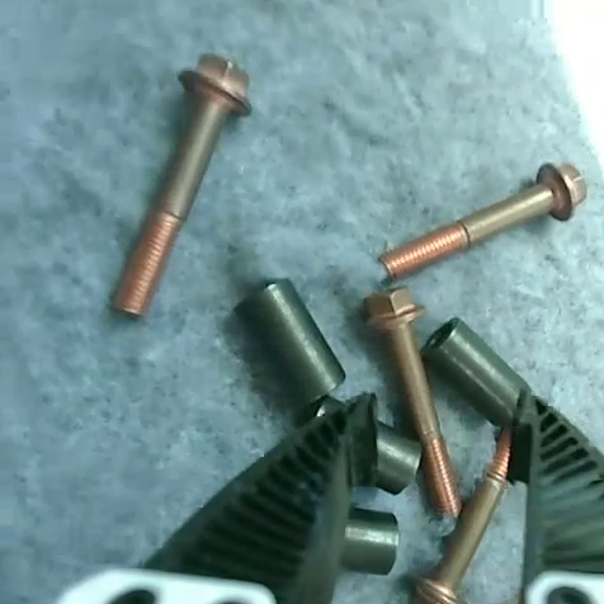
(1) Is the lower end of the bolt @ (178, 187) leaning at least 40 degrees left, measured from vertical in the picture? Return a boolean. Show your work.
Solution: Ends: lower (127, 312); upper (230, 61)
Result: false
